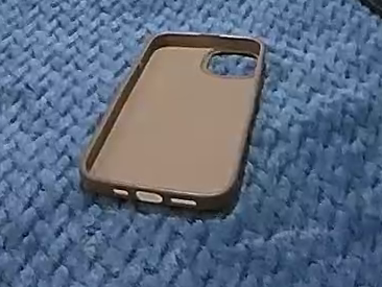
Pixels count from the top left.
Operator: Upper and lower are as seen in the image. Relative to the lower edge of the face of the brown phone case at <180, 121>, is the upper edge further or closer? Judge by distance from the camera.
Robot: further
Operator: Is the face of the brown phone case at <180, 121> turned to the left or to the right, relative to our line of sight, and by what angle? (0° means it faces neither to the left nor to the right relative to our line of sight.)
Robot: 2° to the left
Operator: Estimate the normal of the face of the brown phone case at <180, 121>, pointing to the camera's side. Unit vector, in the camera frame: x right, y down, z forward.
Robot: x=-0.02, y=-0.79, z=-0.62
